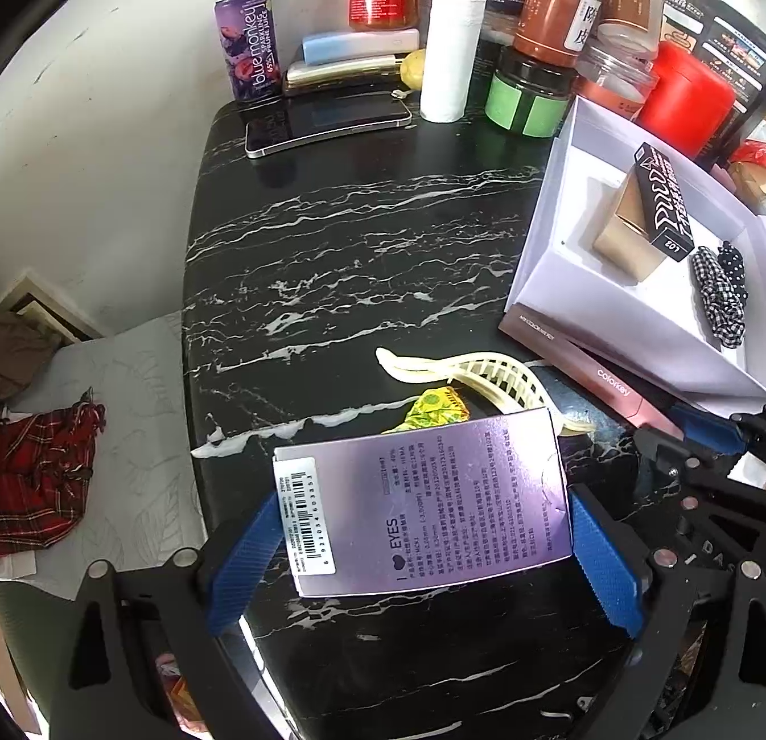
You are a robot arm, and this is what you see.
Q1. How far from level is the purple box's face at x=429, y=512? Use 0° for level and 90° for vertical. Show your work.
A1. Normal (right, down, forward): x=-0.09, y=-0.29, z=-0.95
Up: x=-0.03, y=-0.33, z=-0.94
Result: 4°

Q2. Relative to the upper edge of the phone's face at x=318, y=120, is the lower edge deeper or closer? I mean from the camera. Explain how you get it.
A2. Normal (right, down, forward): x=-0.04, y=-0.36, z=-0.93
Result: closer

